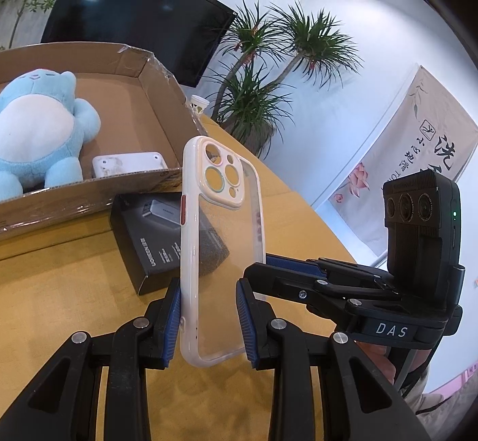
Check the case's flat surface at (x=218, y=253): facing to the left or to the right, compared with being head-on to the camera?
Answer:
right
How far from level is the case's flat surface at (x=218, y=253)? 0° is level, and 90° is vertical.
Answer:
36°
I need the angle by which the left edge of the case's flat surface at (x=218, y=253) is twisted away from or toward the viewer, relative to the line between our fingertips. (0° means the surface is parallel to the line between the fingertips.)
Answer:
toward by 42°
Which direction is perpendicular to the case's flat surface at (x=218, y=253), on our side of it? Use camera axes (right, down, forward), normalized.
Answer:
(0.78, -0.10, -0.62)
